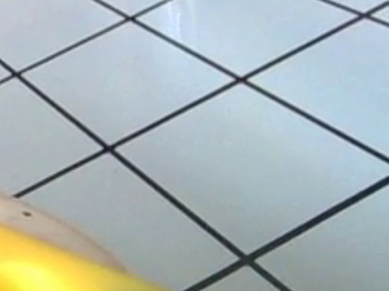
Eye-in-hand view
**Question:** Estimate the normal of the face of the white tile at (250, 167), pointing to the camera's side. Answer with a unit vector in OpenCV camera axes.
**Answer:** (-0.03, -0.74, -0.67)

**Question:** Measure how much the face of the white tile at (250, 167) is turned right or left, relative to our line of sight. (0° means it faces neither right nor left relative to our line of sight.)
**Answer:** 0 deg.

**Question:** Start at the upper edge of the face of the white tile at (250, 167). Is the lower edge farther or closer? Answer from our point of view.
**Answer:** Closer.

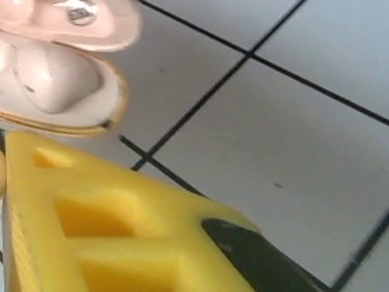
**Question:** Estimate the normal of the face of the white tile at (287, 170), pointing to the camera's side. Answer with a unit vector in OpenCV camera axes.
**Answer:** (0.00, -0.54, -0.84)

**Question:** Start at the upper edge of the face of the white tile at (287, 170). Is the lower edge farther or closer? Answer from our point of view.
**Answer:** Closer.

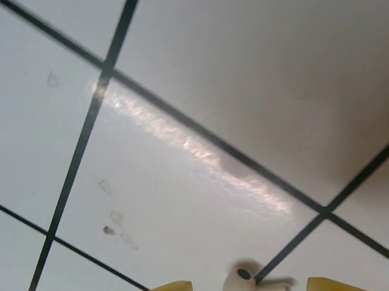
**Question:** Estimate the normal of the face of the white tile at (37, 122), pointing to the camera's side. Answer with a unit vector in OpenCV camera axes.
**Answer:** (-0.31, 0.37, -0.88)

